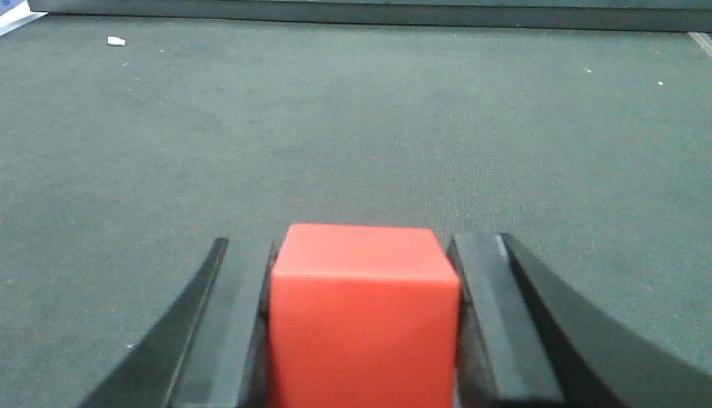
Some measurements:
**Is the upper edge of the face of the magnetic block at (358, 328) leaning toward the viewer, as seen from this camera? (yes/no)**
yes

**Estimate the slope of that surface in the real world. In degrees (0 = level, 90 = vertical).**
70 degrees

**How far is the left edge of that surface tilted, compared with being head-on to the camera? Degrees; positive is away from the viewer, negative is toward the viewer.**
0

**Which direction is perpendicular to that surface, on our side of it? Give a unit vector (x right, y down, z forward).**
(0.00, 0.32, -0.95)

